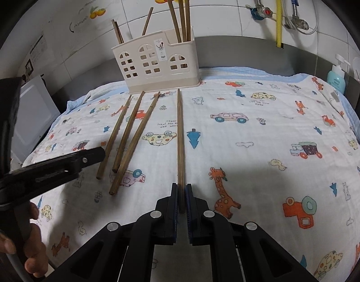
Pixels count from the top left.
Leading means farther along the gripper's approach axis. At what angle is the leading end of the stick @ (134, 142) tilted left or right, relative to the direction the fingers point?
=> Right by 9°
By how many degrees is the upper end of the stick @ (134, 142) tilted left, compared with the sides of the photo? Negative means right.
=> -25
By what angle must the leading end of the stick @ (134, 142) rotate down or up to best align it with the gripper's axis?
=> Turn it down by 36°
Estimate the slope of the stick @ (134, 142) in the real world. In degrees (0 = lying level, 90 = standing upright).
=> 0°
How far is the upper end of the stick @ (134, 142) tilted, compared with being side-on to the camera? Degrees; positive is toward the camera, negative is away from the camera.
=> -46
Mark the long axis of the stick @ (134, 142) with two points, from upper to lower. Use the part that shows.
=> (160, 92) and (112, 195)
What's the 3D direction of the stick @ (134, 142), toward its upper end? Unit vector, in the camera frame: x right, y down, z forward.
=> (0.13, -0.71, 0.69)
